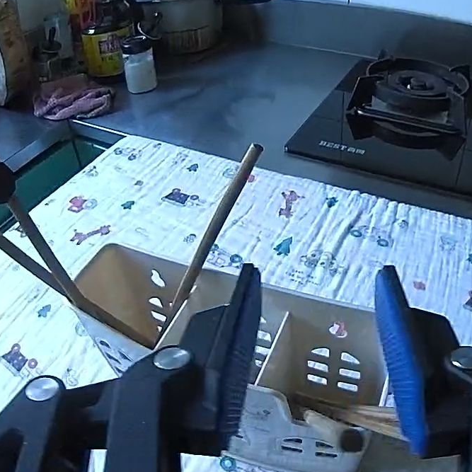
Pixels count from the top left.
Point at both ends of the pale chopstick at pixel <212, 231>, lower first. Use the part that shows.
<170, 318> and <257, 143>
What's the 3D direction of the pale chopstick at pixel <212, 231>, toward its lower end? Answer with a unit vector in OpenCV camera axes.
[-0.41, 0.76, 0.50]
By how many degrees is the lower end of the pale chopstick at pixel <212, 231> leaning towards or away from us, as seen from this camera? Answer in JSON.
{"direction": "away", "degrees": 32}
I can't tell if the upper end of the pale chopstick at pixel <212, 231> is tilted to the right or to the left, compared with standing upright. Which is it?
right
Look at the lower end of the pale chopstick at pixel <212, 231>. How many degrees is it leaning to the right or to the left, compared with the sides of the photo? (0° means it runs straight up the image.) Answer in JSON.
{"direction": "left", "degrees": 27}
